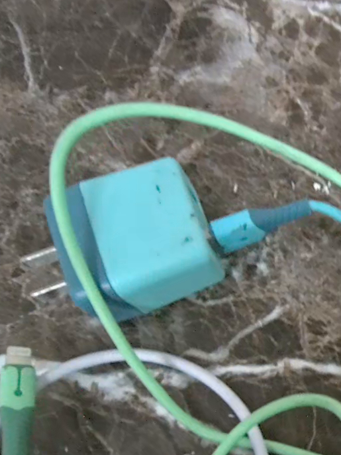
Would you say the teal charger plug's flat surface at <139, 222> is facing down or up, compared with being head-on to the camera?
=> up
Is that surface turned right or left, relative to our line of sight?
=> left
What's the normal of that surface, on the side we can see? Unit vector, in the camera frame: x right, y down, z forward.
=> x=-0.31, y=-0.42, z=-0.85
